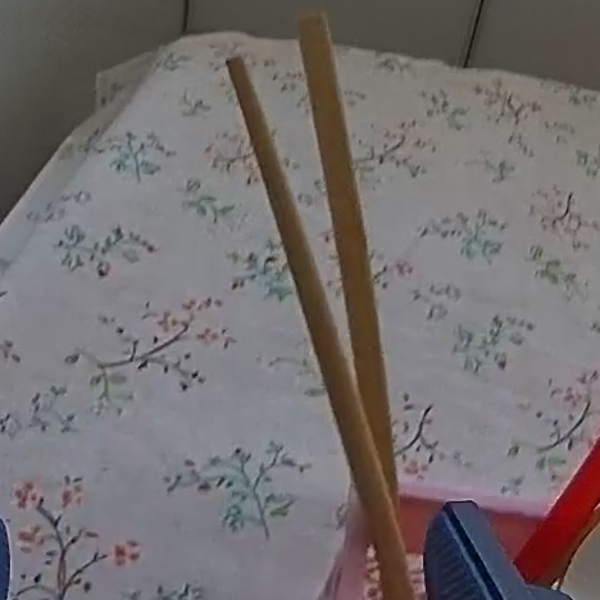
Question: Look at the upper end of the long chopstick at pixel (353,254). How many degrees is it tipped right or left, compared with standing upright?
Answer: 28° left

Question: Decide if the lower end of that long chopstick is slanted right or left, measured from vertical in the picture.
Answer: Right

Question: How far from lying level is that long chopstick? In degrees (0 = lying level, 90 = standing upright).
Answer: 52°

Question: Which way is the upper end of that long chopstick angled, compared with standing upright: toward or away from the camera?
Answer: Away

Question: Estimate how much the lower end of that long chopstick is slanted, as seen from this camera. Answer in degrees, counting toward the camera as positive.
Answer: -11

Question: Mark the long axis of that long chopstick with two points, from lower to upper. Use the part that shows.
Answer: (388,496) and (308,13)

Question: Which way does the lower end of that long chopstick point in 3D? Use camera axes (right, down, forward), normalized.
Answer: [0.17, 0.96, 0.21]

